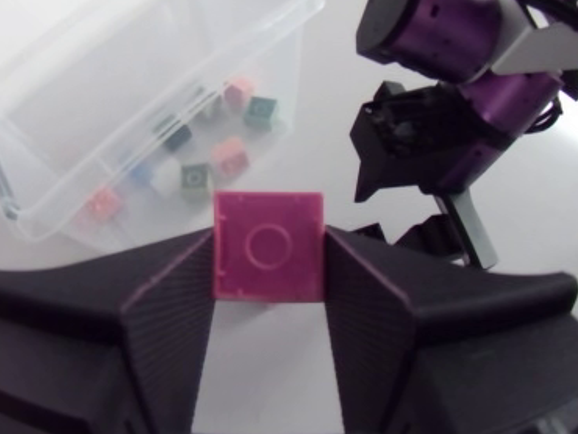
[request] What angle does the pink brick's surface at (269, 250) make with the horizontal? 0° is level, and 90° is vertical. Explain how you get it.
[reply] Normal (right, down, forward): [0.04, -0.01, -1.00]
Up: [-0.06, -0.40, -0.91]
Result: 24 deg
